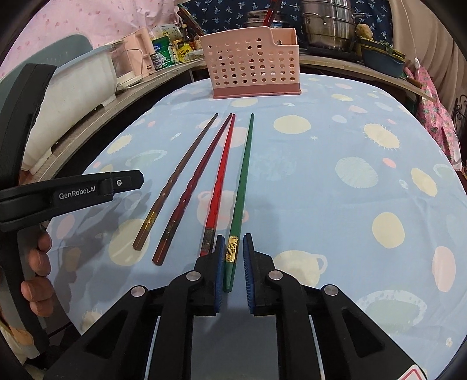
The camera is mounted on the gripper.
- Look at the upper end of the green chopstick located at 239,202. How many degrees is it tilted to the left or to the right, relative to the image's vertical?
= 9° right
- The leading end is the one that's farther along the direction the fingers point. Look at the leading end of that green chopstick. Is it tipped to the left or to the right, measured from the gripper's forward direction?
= right
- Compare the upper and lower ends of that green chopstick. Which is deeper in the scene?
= upper
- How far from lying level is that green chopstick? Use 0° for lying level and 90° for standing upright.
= 1°
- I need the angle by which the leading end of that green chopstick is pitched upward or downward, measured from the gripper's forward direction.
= 36° up
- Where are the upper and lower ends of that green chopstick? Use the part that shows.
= 252,113 and 225,291
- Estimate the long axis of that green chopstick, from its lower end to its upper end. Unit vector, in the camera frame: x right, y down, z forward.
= [0.14, -0.74, 0.66]
